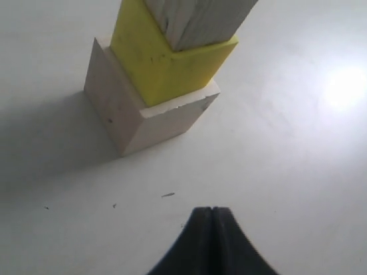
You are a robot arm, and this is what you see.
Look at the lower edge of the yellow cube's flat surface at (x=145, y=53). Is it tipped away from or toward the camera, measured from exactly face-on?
away
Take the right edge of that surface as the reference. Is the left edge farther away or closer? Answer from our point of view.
farther away
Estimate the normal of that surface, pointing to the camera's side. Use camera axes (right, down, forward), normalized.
x=-0.77, y=0.36, z=-0.52
